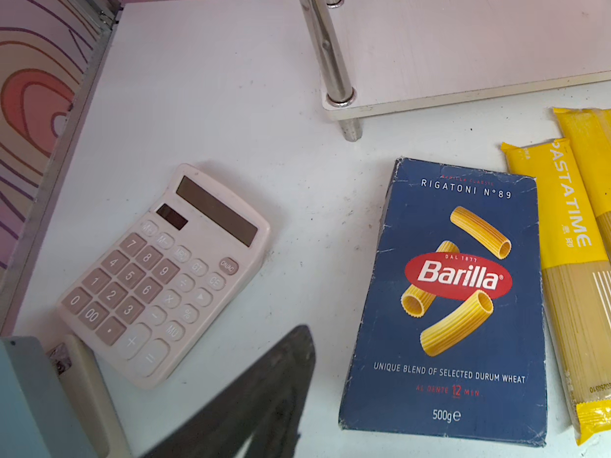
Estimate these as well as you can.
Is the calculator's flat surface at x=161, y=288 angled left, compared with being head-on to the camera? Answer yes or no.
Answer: yes
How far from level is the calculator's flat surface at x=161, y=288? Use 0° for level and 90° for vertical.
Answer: 9 deg
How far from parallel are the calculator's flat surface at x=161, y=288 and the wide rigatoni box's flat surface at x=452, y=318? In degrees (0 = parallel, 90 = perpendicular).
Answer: 12 deg
